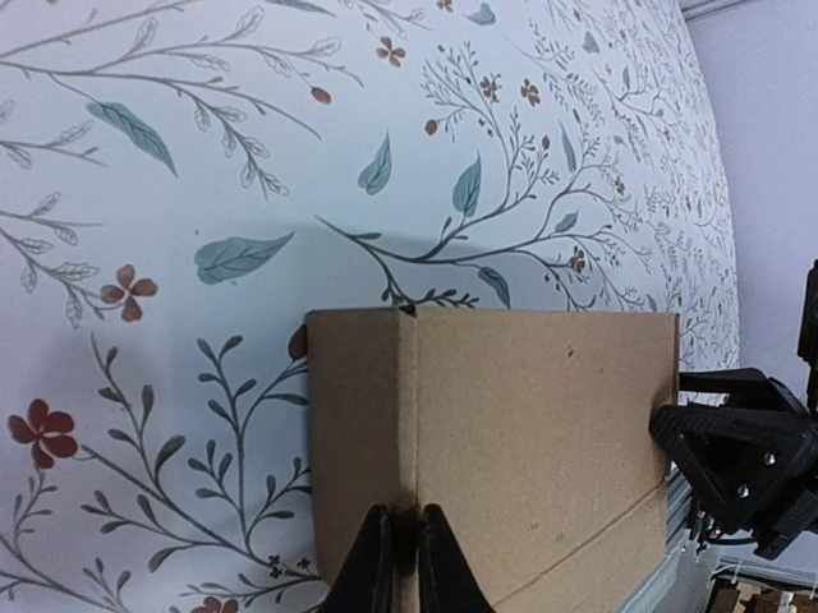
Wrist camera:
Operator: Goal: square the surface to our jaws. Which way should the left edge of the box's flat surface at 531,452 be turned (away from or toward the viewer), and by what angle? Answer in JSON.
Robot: {"turn": "away", "degrees": 37}
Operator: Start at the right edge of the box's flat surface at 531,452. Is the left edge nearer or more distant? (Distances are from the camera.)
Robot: Nearer
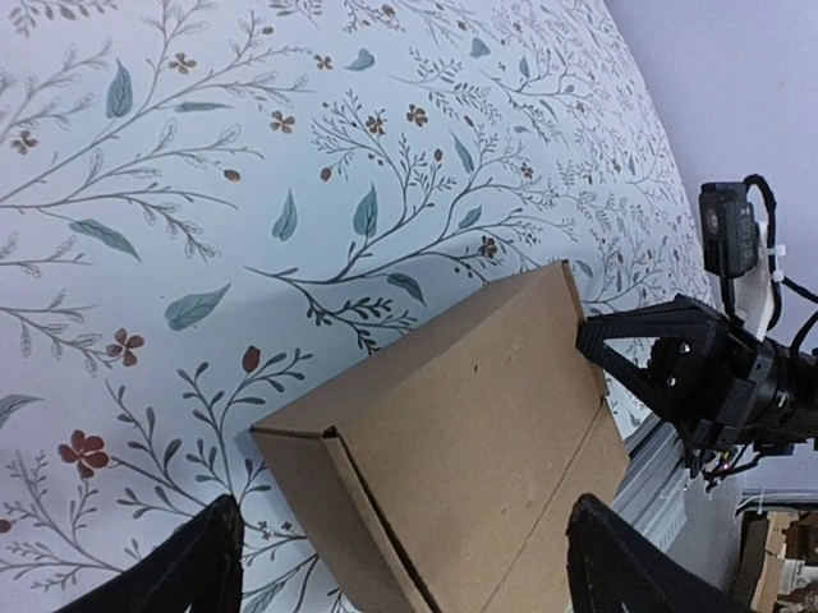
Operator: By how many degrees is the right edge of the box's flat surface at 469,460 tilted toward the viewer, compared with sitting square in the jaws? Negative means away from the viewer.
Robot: -43
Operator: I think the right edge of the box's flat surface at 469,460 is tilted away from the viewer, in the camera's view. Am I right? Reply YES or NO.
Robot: YES
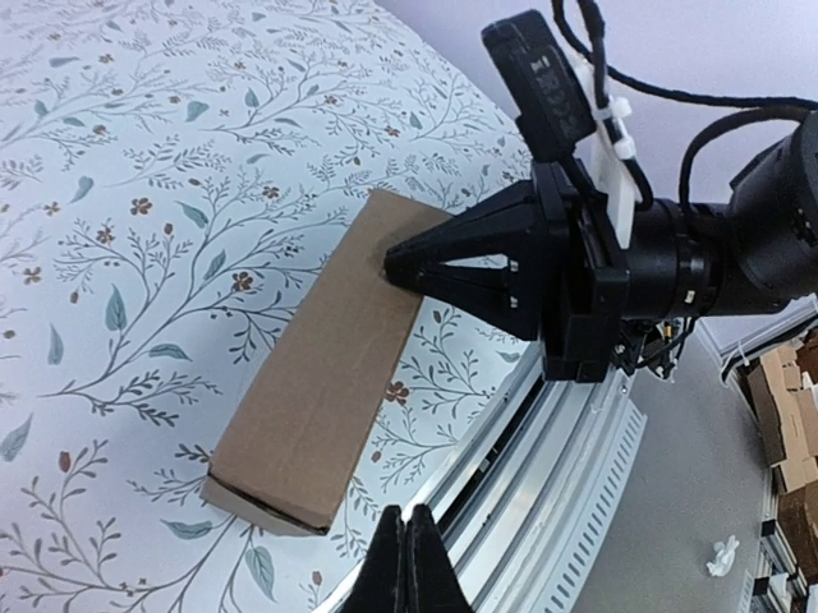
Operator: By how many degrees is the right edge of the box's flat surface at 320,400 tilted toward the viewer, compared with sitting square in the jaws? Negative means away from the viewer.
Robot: -17
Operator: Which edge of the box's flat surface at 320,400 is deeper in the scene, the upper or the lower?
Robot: The upper edge
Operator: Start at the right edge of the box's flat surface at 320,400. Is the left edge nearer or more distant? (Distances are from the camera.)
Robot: Nearer
